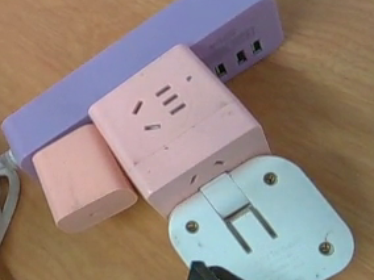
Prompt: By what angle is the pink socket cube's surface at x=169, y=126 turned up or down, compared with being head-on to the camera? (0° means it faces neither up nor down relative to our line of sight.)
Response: 24 degrees up.

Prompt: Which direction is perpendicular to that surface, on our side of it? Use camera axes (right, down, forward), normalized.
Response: [-0.22, -0.38, -0.90]

